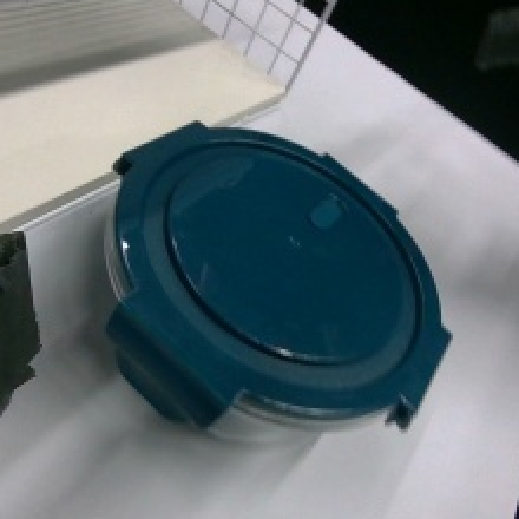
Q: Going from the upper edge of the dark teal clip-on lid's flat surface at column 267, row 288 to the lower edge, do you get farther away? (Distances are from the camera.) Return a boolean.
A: false
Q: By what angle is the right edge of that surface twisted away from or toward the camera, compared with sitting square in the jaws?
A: 21° away from the camera
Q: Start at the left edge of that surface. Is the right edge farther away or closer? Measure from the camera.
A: farther away
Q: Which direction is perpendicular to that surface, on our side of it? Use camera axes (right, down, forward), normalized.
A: (0.39, -0.60, -0.70)
